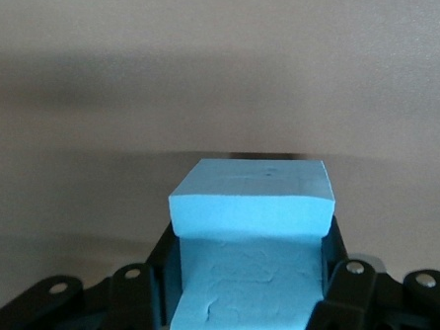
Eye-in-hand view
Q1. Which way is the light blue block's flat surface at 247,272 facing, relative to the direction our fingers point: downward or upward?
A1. Up

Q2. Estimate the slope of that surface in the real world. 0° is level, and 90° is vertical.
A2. 14°

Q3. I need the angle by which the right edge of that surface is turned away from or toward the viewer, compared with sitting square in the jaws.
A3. 0°

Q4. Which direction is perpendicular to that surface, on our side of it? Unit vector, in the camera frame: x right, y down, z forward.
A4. (-0.14, 0.02, -0.99)

